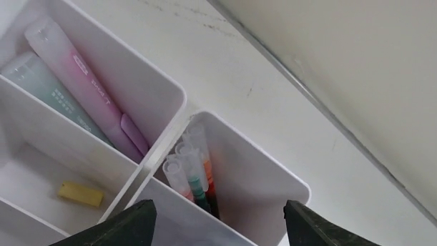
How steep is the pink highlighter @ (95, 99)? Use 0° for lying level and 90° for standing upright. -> 44°
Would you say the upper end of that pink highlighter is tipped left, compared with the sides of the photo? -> Yes
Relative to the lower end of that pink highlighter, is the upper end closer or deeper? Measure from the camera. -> Closer
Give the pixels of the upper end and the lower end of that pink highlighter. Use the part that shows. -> (33, 22) and (144, 158)
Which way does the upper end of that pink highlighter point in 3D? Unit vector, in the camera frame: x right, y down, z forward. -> [-0.31, -0.71, -0.64]
